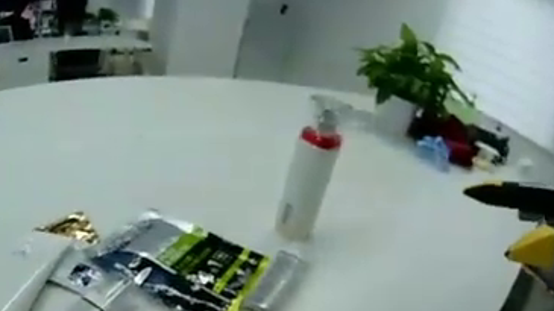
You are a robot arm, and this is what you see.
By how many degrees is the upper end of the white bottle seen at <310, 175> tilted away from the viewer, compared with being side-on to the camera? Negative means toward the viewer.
-21
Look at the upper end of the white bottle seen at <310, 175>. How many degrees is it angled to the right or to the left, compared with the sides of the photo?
17 degrees to the right.
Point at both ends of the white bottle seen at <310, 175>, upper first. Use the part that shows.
<330, 109> and <289, 240>
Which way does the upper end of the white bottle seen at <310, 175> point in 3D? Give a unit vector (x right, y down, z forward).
[0.24, -0.92, -0.31]
